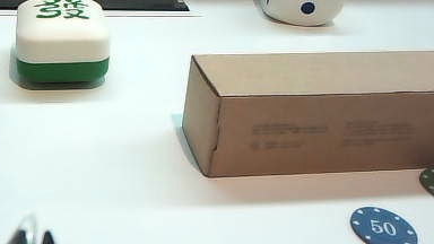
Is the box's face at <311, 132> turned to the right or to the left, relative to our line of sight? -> Right
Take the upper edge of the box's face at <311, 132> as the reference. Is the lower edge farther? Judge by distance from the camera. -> Yes
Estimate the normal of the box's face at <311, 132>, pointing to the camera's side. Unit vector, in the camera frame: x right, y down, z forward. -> [0.32, 0.52, -0.79]
